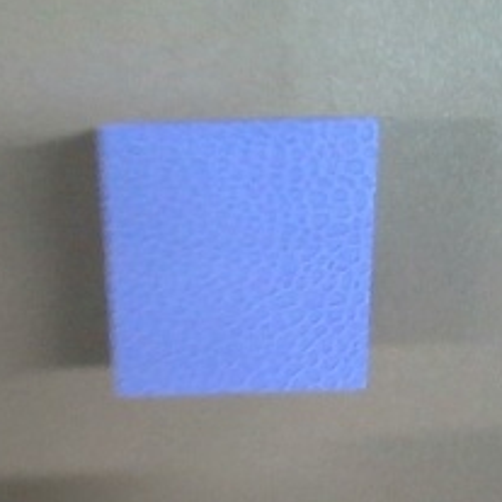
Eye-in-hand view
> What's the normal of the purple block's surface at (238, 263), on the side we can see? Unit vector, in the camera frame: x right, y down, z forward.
(0.08, 0.15, -0.99)
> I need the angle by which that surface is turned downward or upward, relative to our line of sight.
Down by 10°.
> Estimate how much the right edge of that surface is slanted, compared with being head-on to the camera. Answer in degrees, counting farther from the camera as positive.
4
